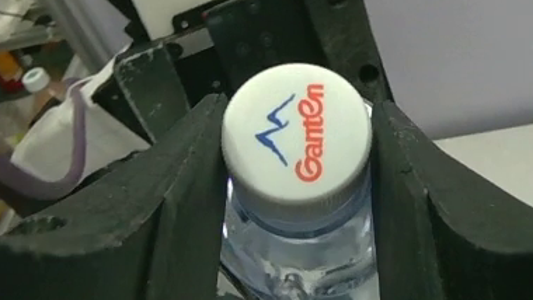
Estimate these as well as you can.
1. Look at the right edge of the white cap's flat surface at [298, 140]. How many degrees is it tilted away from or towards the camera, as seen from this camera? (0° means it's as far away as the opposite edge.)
Towards the camera by 4 deg.
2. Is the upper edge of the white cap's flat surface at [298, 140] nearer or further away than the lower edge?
Further away.
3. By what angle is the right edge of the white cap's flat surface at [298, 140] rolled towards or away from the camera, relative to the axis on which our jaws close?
Towards the camera by 3 deg.
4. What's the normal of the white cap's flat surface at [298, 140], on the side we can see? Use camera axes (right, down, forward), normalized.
(-0.11, -0.39, -0.92)
